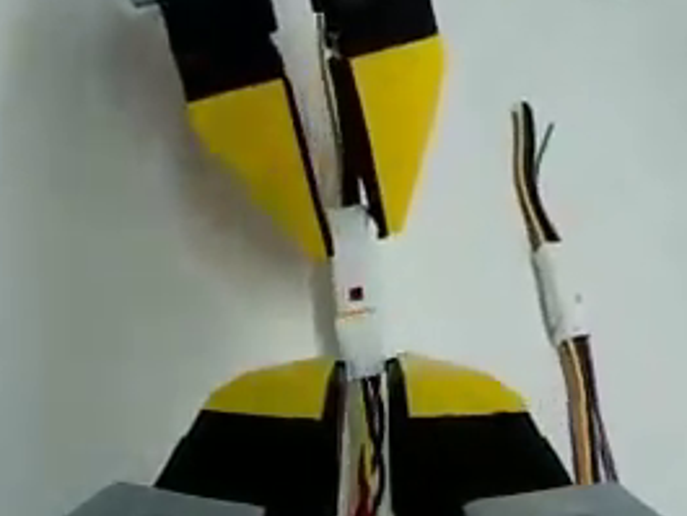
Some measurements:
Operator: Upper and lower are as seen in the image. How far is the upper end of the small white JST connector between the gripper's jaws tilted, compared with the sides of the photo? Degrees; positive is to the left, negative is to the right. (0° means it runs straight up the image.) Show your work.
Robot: Ends: upper 350,208; lower 361,377
Result: 4
